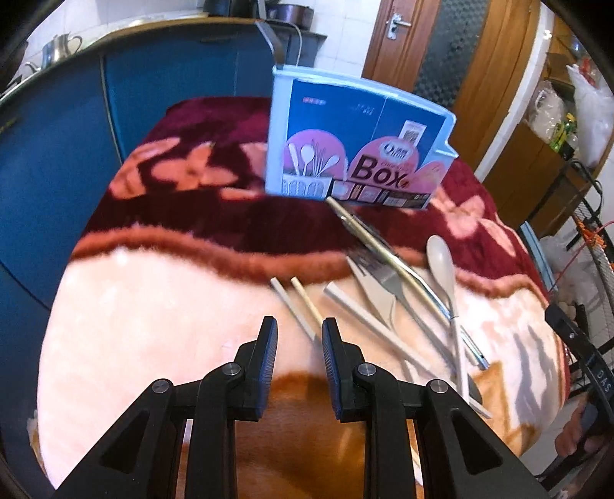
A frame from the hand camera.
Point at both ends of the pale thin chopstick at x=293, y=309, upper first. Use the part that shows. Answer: x=271, y=278 and x=315, y=339
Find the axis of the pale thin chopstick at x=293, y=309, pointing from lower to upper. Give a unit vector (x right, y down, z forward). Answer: x=-0.58, y=-0.73, z=0.36
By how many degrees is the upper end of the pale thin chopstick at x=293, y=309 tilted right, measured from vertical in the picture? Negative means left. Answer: -35
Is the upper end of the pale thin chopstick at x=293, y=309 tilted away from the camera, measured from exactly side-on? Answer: Yes.
